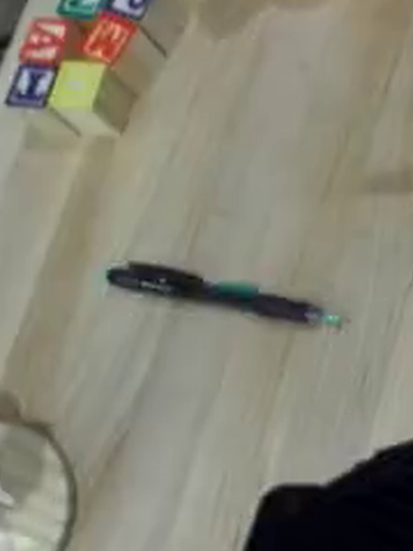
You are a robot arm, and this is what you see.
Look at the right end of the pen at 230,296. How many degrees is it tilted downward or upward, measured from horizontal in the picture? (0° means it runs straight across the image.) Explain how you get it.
Ends: right 342,321; left 108,268
Result: 13° down.
